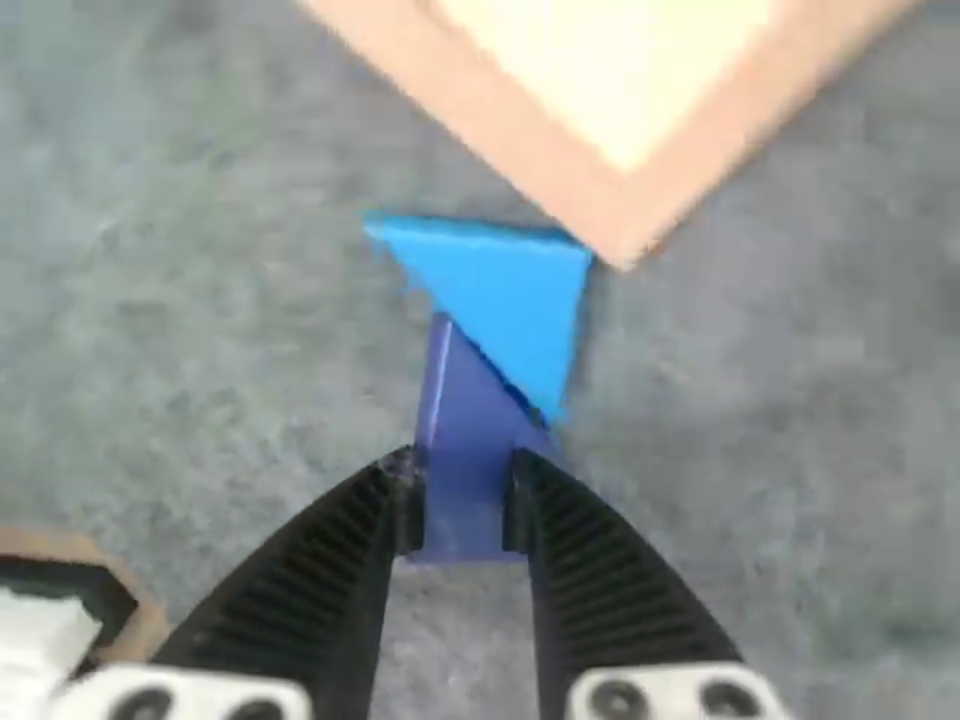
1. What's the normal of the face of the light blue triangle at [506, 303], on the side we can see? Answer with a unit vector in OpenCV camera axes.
[-0.09, 0.52, -0.85]
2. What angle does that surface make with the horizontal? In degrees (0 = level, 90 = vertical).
6°
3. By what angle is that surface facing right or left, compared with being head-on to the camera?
3° left
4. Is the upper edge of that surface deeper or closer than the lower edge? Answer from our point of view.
closer
